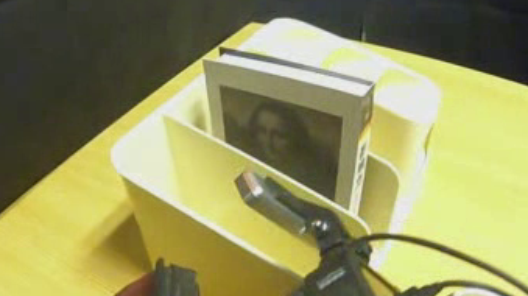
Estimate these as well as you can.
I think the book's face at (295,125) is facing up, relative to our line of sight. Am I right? no
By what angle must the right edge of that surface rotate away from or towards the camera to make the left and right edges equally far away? turn it 33° away from the camera
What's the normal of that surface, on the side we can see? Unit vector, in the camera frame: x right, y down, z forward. [-0.54, 0.46, -0.71]
